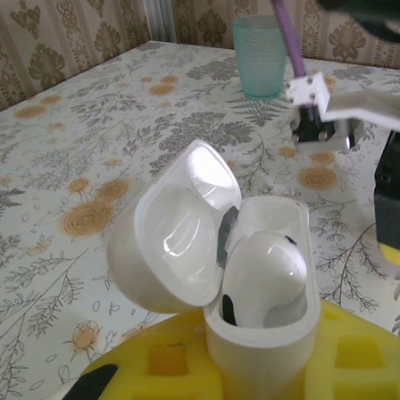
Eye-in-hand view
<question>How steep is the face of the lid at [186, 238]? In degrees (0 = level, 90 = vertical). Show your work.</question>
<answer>Normal (right, down, forward): [0.73, -0.54, -0.42]
Up: [-0.12, -0.76, -0.64]
Result: 54 degrees</answer>
